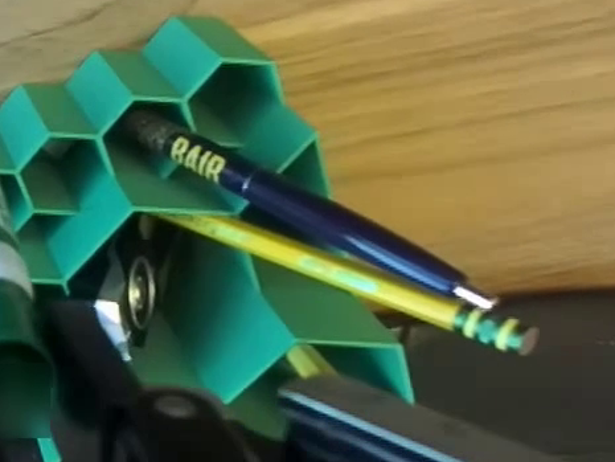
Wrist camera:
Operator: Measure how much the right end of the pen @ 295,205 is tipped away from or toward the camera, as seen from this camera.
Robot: 14° toward the camera
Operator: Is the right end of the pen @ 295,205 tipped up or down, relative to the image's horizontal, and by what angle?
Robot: 27° down
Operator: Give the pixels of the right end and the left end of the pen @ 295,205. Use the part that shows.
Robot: 492,305 and 122,117
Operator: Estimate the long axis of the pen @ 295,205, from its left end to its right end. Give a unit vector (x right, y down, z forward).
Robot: [0.84, 0.49, -0.22]
